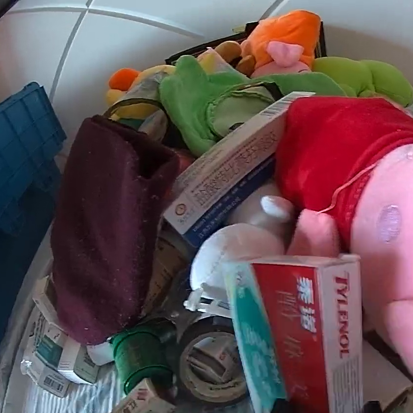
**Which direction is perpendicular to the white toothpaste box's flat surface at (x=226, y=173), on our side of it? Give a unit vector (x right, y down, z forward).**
[0.48, 0.30, -0.82]

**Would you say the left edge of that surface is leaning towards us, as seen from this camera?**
Yes

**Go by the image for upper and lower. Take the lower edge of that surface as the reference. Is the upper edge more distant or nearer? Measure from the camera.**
Nearer

